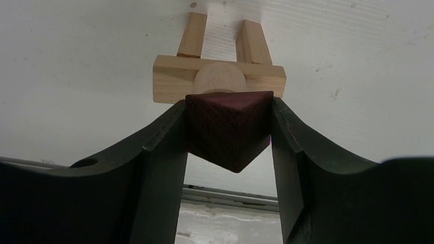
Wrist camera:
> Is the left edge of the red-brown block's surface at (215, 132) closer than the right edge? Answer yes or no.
no
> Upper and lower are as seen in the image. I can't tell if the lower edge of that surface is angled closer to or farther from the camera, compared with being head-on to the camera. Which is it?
farther
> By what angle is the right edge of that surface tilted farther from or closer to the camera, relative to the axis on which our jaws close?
closer by 25°
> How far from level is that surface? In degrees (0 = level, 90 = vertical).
35°
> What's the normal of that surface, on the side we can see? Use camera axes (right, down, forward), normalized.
[-0.50, 0.29, -0.82]
